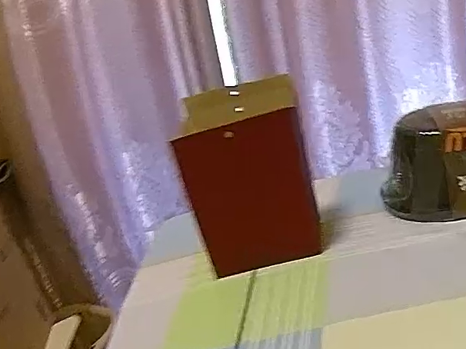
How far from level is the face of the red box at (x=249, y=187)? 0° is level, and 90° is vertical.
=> 88 degrees
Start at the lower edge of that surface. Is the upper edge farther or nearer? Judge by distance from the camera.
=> nearer
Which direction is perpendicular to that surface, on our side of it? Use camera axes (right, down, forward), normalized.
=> [-0.04, 0.40, -0.92]
